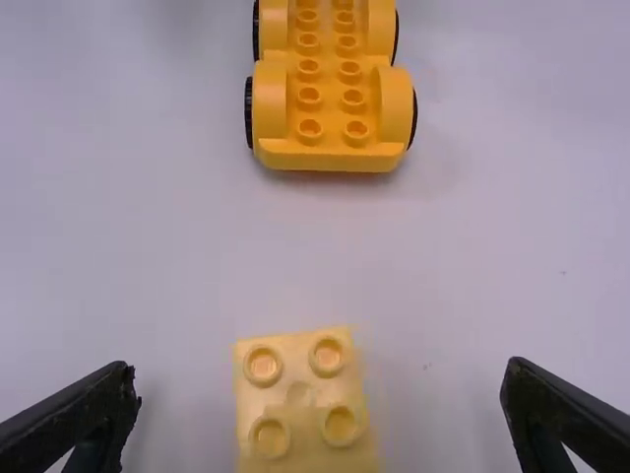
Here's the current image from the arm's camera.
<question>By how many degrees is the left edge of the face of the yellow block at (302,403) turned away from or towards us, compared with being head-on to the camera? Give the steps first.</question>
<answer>Normal (right, down, forward): x=0.08, y=-0.49, z=-0.87
Result: towards by 3 deg</answer>
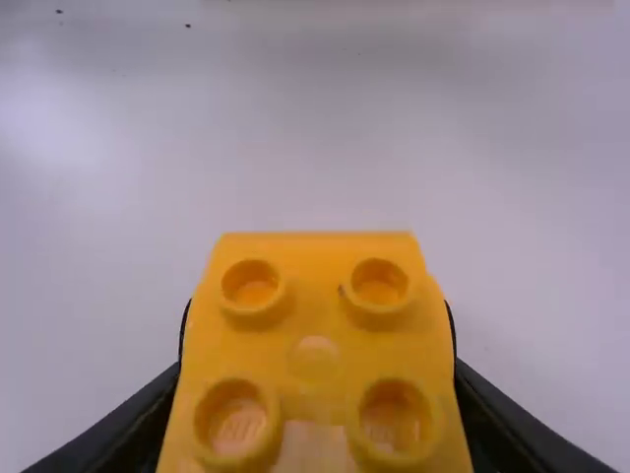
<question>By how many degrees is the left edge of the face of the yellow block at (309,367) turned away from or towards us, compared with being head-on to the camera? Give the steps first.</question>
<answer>Normal (right, down, forward): x=-0.02, y=-0.55, z=-0.83
Result: away by 2 deg</answer>
